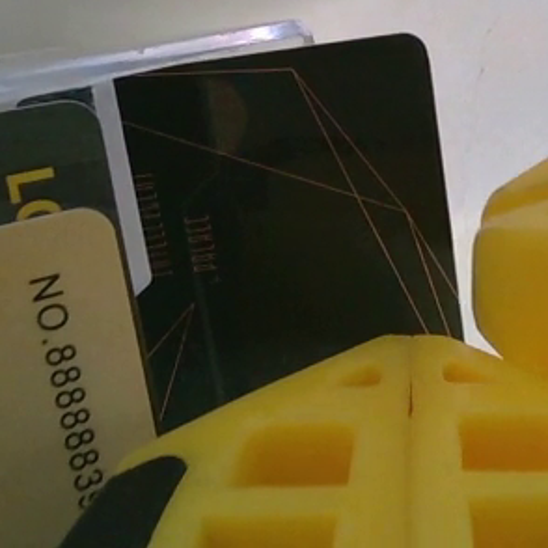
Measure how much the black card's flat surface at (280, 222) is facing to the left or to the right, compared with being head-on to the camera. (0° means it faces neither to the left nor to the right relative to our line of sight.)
9° left
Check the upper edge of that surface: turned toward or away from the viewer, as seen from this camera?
toward
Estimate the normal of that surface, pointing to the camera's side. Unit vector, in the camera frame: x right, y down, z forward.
(-0.16, 0.34, -0.93)
